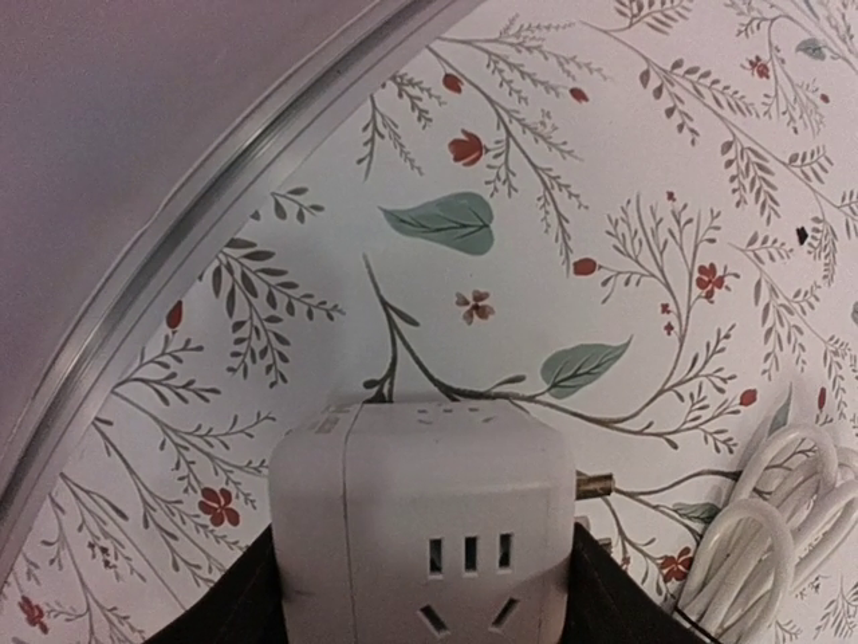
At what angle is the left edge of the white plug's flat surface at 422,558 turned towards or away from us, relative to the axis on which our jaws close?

towards by 3 degrees

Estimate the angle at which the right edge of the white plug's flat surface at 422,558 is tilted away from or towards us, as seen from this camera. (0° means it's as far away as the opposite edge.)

away by 3 degrees

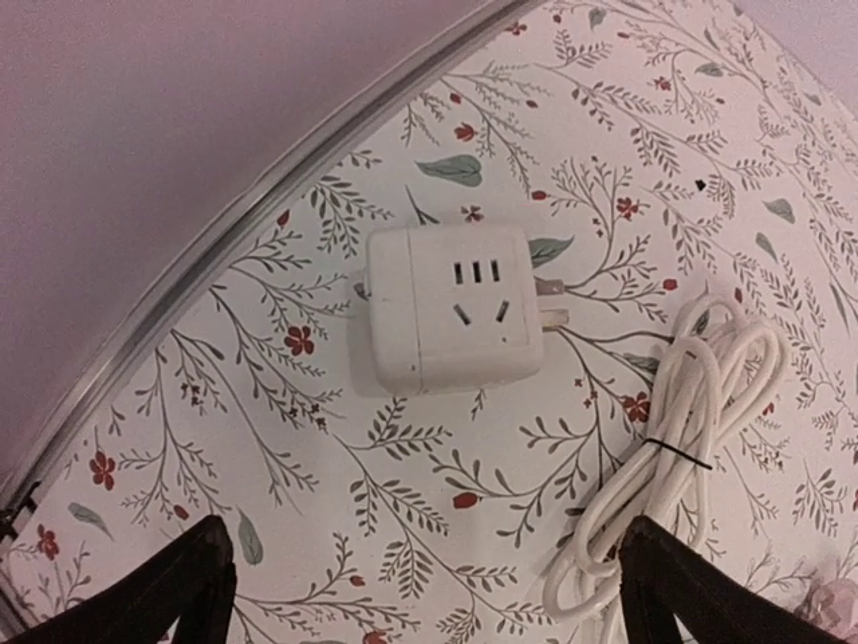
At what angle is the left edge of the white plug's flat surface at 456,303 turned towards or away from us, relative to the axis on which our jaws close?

towards by 2 degrees

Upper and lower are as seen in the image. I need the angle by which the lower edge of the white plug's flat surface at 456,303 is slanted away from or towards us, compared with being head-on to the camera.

towards by 15 degrees

